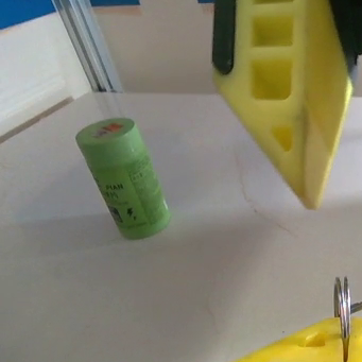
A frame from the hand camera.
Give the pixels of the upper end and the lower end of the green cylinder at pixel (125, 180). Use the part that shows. (98, 121) and (151, 236)
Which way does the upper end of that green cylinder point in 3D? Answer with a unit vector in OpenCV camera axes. (-0.29, -0.83, -0.48)
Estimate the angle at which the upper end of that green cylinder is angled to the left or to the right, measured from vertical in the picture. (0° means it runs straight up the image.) 25° left
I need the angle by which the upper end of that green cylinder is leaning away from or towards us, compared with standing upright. 1° away
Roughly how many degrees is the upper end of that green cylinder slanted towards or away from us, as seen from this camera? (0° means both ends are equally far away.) 27° towards
